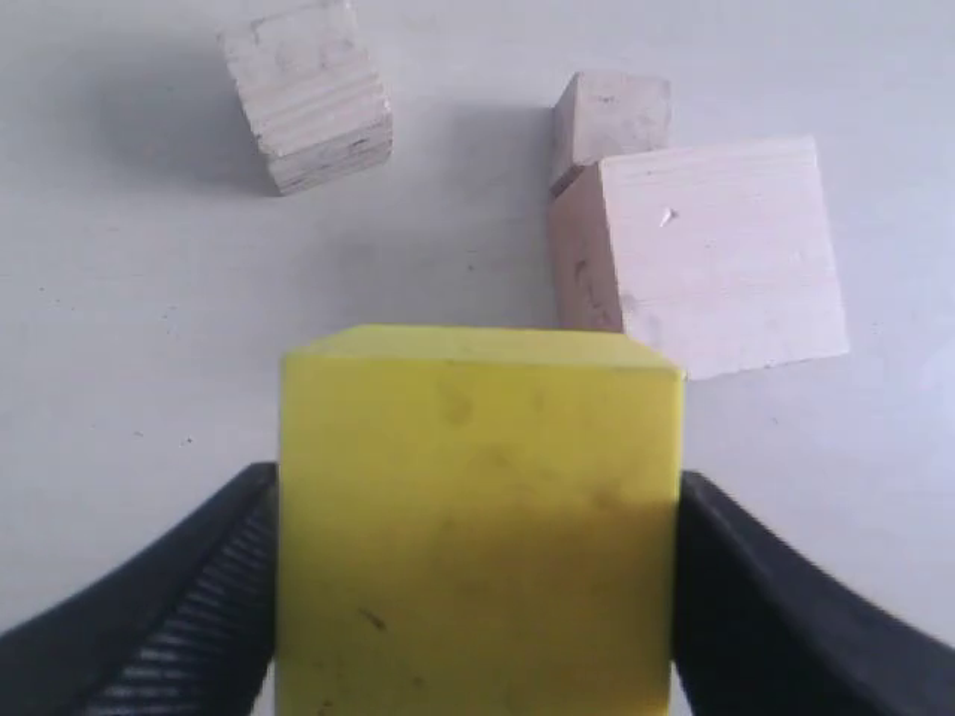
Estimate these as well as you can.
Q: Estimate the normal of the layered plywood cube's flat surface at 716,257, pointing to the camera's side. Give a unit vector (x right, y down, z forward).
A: x=0.15, y=0.02, z=-0.99
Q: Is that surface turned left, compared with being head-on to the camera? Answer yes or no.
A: No
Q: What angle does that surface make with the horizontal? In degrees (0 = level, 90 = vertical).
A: 2°
